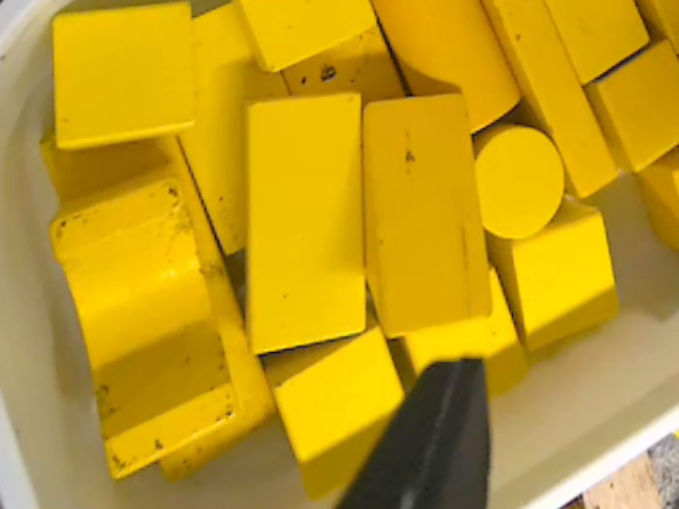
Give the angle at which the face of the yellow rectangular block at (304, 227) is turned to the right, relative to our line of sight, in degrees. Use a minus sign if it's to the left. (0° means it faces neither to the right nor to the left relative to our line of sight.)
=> 2
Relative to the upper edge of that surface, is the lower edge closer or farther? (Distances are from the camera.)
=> farther
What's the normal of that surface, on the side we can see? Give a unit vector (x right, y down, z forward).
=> x=0.08, y=0.17, z=-0.98
